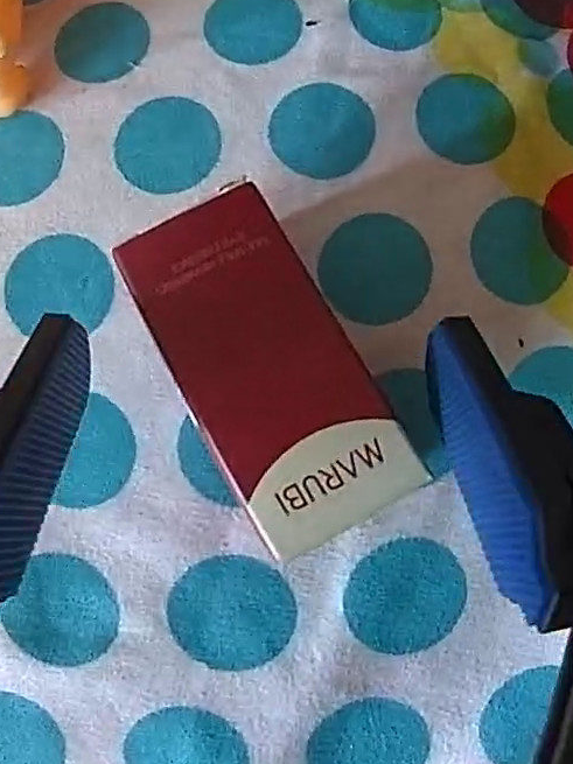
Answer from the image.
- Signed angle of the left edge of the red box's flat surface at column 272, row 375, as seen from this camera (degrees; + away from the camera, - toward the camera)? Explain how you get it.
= Normal (right, down, forward): [0.01, -0.13, -0.99]
Result: 0
